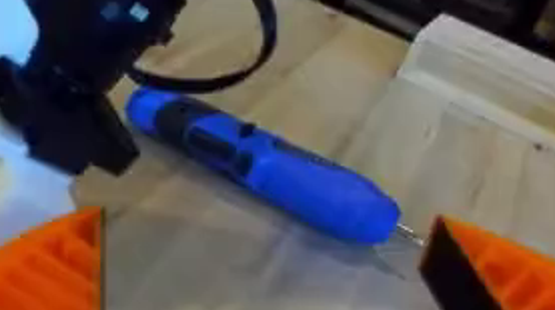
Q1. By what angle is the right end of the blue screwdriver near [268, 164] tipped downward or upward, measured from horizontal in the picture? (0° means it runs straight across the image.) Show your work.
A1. Ends: right [417, 238]; left [130, 96]
Result: 26° downward

